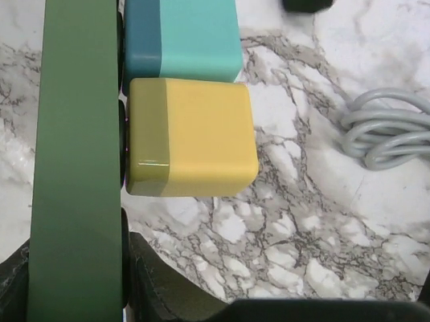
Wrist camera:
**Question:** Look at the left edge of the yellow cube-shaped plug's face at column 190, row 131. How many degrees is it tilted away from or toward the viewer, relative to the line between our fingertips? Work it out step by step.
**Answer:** Normal (right, down, forward): x=0.36, y=-0.33, z=-0.87
Line between the fingertips: x=0.95, y=0.01, z=0.31
Result: 4 deg toward the viewer

